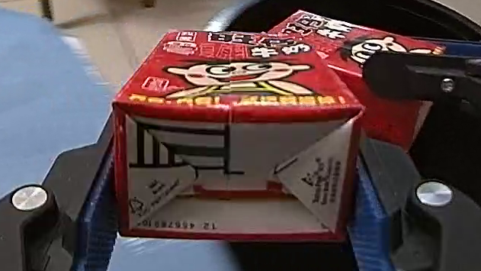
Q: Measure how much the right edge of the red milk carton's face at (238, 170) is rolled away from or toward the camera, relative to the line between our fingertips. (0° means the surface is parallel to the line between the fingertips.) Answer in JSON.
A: {"direction": "toward", "degrees": 2}
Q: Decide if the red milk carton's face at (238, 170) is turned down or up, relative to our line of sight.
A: down
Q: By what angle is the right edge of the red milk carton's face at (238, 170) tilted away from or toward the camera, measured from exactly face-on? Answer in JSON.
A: {"direction": "none", "degrees": 0}
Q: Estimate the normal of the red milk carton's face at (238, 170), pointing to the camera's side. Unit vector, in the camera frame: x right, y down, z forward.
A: x=0.00, y=0.38, z=-0.93
